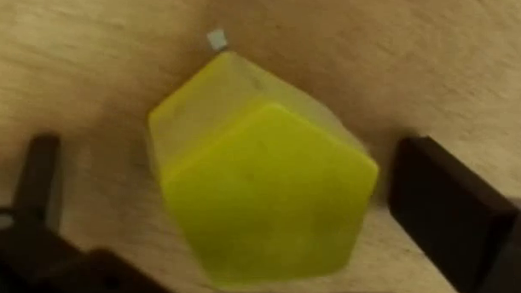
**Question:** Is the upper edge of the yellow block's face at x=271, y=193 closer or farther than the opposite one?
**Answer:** Closer

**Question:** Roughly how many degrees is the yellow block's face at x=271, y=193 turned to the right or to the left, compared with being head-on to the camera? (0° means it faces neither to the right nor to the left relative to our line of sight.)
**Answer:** Right by 14 degrees

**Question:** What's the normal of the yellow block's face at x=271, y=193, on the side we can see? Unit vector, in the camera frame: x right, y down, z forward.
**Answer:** [0.21, 0.42, -0.88]

